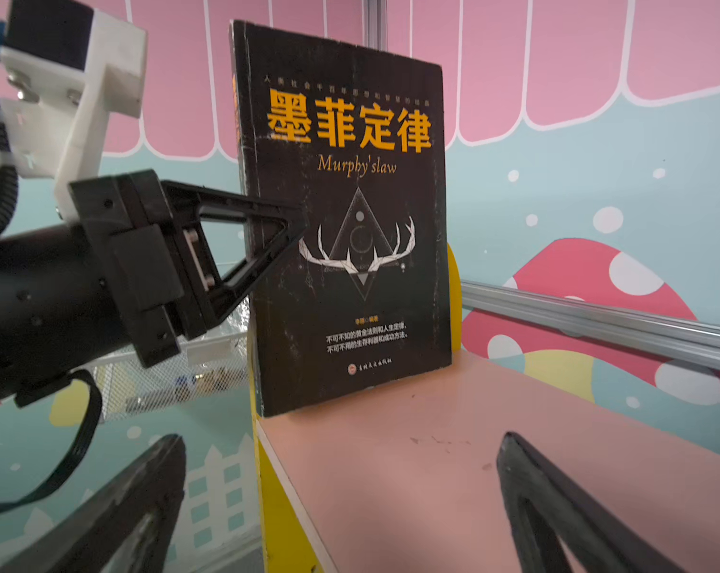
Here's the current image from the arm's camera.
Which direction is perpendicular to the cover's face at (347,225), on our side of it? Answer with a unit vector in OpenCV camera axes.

(0.49, 0.05, -0.87)

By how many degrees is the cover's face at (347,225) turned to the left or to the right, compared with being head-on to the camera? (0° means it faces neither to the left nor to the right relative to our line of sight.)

27° right.

